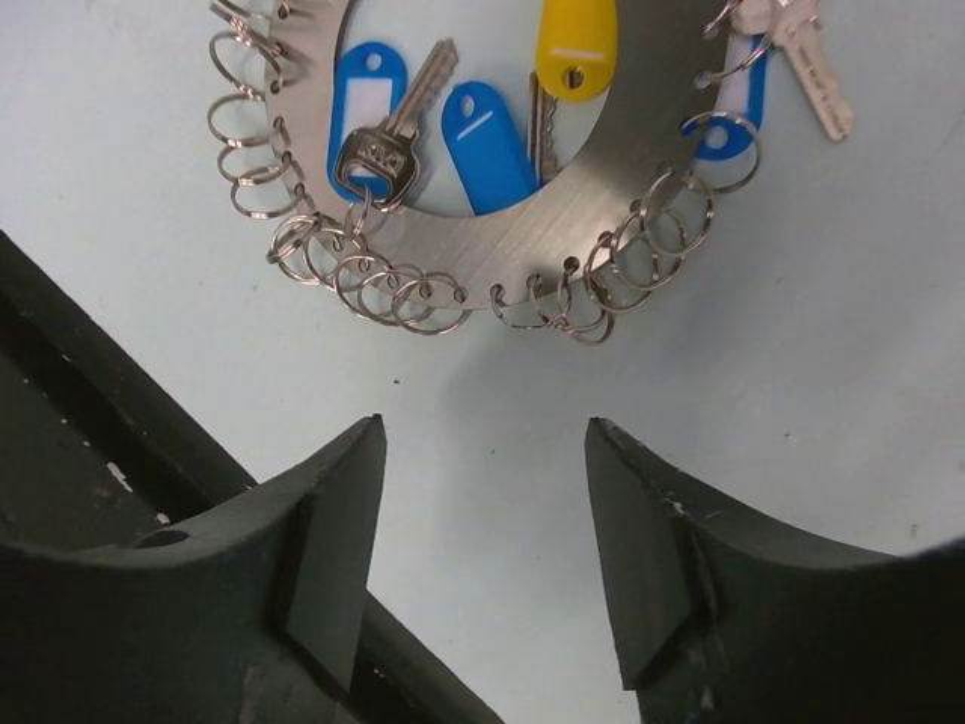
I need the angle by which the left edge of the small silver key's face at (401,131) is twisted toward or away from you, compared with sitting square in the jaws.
13° away
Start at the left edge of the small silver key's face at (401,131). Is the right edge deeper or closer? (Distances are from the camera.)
closer
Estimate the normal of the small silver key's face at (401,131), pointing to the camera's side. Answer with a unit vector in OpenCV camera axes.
(-0.24, 0.00, -0.97)
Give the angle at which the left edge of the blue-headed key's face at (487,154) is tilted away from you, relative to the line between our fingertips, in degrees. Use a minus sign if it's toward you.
20
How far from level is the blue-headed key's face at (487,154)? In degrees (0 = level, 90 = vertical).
9°
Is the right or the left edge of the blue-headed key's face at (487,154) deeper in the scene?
left
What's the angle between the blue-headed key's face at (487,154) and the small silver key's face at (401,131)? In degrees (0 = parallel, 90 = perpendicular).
17°
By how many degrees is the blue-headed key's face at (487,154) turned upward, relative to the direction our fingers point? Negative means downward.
35
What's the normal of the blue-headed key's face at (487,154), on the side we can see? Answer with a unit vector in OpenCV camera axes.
(-0.35, 0.26, -0.90)
